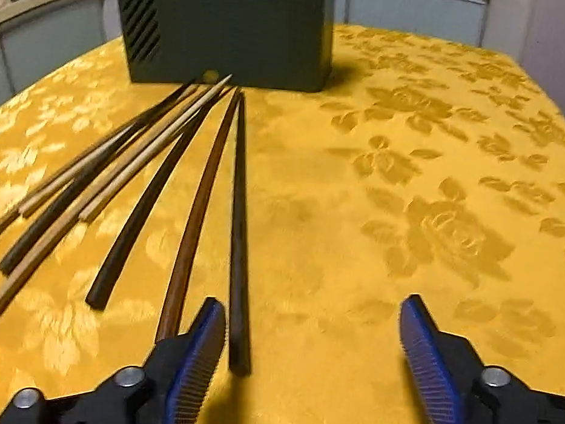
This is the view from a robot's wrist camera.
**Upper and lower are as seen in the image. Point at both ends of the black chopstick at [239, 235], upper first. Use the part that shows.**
[243, 93] and [241, 376]

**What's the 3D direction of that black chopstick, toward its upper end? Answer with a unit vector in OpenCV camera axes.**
[-0.08, -0.64, 0.76]

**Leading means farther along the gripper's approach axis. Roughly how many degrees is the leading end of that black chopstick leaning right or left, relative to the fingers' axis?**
left by 9°

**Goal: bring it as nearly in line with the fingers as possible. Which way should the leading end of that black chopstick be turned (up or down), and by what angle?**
turn it down by 26°

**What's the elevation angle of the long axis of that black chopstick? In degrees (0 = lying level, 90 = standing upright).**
1°

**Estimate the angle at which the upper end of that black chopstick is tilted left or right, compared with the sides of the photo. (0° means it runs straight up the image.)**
0°

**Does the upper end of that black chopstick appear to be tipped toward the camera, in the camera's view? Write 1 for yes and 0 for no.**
0

